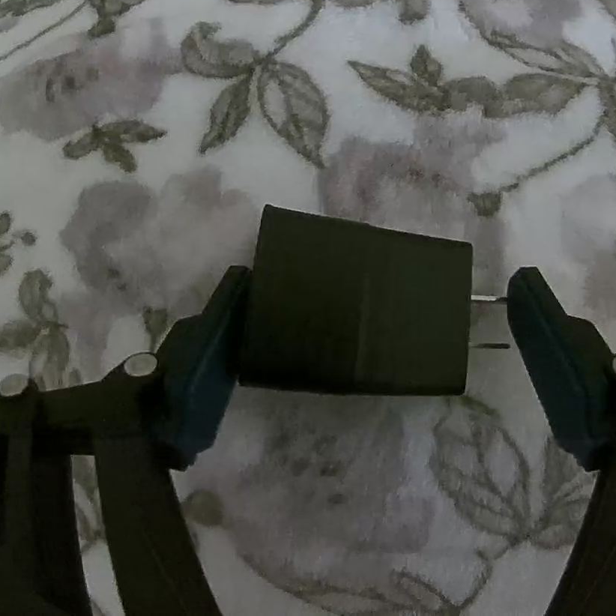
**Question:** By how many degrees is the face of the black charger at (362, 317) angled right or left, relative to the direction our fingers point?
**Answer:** right by 14°

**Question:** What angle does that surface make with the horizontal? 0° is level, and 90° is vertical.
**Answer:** 7°

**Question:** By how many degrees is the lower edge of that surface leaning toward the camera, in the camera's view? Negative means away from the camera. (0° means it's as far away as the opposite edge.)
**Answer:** 3

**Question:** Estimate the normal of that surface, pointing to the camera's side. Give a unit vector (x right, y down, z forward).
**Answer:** x=0.06, y=-0.07, z=-1.00

